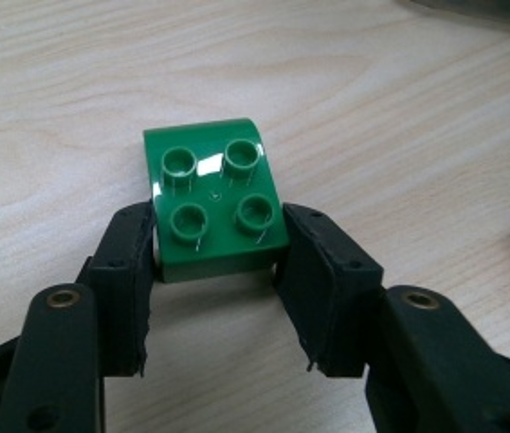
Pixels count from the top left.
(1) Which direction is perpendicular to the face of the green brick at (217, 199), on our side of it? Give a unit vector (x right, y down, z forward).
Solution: (0.16, -0.39, -0.91)
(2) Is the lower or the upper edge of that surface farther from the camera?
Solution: Upper.
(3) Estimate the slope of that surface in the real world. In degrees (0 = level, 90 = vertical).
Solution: 1 degree.
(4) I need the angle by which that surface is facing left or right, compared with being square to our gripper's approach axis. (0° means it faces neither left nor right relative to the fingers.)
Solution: 0 degrees.
